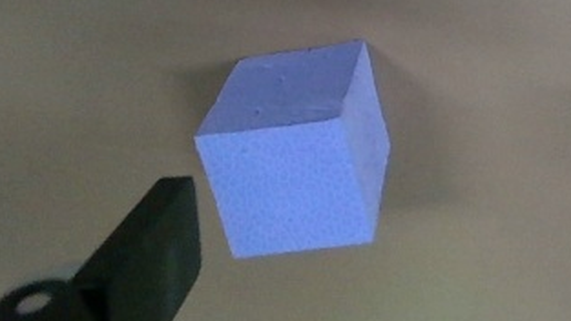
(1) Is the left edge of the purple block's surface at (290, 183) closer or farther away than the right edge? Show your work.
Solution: Normal (right, down, forward): (-0.20, 0.55, -0.81)
Result: Farther away
